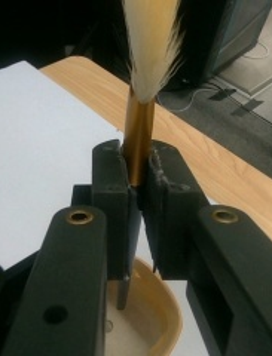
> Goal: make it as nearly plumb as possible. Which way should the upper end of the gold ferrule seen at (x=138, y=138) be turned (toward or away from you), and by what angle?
turn it 21 deg toward me
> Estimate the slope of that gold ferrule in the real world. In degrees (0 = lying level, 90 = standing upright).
68 deg
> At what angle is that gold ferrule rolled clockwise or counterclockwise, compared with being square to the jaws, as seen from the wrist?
2 deg CW
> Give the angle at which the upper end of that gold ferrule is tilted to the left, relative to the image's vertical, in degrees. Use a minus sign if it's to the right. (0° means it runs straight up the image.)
-5
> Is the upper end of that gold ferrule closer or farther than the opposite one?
closer
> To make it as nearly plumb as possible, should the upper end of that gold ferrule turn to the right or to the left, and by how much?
turn it 6 deg right
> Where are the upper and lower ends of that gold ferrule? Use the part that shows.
(x=142, y=88) and (x=134, y=186)
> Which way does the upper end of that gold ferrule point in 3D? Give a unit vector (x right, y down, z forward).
x=0.08, y=-0.88, z=-0.48
